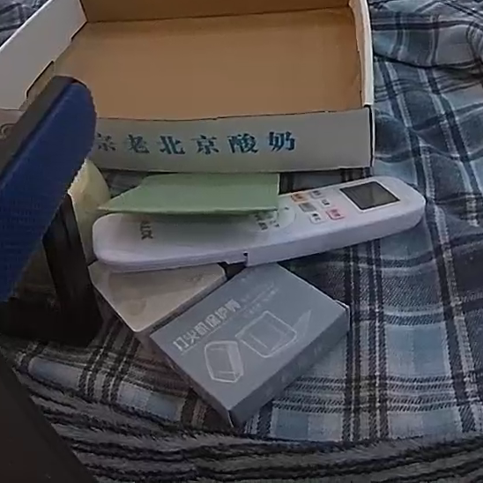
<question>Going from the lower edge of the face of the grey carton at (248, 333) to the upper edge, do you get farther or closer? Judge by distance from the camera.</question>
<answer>Farther.</answer>
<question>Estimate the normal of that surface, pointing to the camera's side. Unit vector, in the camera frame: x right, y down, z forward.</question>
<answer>[-0.14, -0.63, -0.76]</answer>
